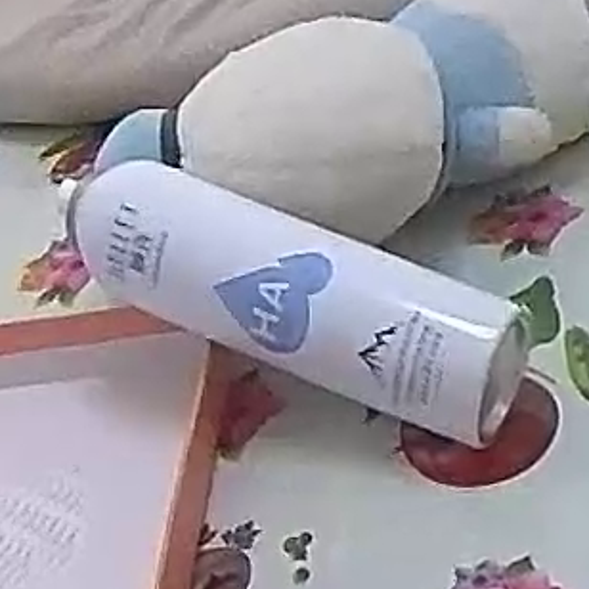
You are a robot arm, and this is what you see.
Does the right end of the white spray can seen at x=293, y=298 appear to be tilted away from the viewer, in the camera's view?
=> no
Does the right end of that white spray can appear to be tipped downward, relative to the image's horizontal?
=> yes
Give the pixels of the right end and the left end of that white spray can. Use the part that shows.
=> x=519, y=388 and x=73, y=201
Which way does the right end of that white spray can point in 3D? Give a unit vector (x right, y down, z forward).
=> [0.85, 0.32, -0.41]
